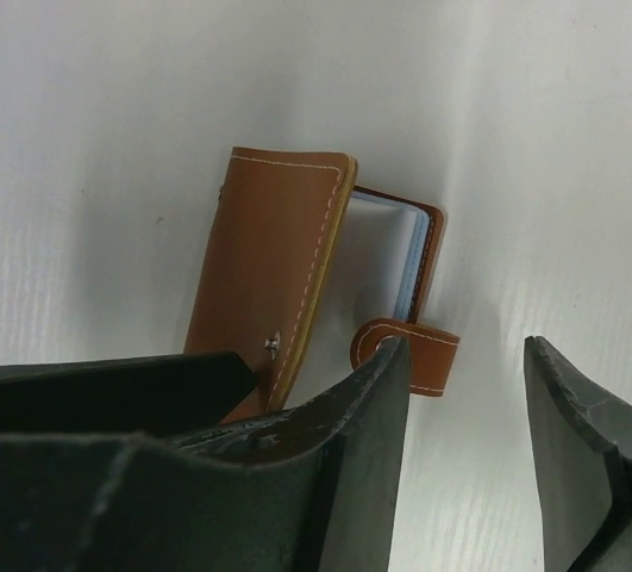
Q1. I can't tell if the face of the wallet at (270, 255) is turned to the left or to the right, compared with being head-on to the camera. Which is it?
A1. Left.

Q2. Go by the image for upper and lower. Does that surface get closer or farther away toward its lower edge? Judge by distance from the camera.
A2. Closer.

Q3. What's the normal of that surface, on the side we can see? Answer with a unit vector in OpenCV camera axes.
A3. x=-0.89, y=-0.15, z=-0.43

